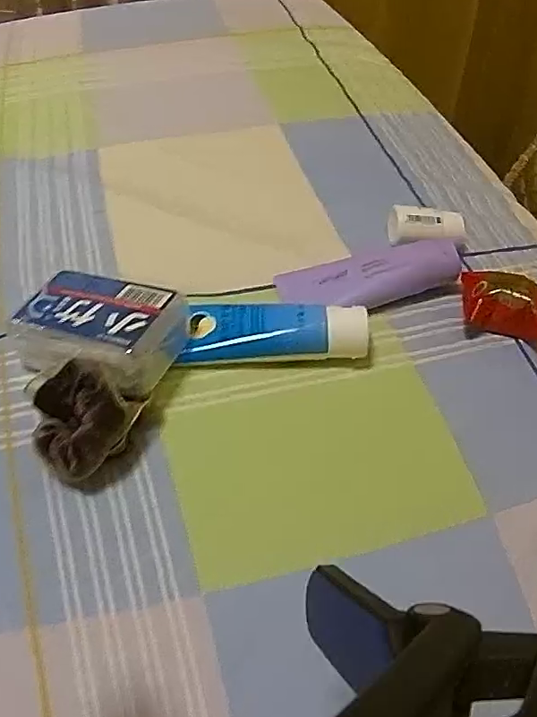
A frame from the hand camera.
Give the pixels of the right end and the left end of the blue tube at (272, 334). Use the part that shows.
(370, 333) and (174, 336)

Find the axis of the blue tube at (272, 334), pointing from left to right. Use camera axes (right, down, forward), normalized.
x=1.00, y=-0.02, z=-0.05

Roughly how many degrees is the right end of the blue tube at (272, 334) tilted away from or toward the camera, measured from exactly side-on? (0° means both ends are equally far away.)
toward by 2 deg

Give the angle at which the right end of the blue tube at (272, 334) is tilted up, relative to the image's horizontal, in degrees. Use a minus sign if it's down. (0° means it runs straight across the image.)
1

